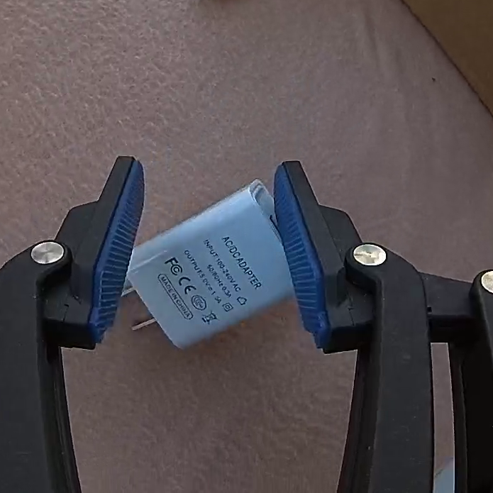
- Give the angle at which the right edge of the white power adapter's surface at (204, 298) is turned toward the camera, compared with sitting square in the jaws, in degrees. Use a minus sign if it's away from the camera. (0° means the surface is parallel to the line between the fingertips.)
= 10
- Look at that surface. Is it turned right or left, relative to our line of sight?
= Left
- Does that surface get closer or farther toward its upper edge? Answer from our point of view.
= Closer
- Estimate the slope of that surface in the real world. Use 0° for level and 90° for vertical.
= 28°
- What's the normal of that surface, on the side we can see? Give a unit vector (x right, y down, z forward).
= (-0.07, 0.29, -0.96)
